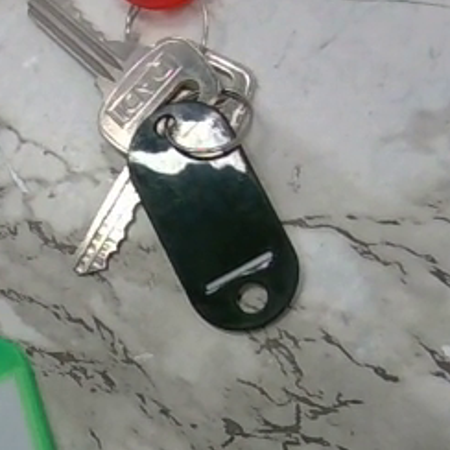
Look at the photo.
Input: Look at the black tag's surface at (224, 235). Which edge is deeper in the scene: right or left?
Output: left
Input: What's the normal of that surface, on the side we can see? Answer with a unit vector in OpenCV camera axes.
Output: x=-0.17, y=-0.14, z=-0.98
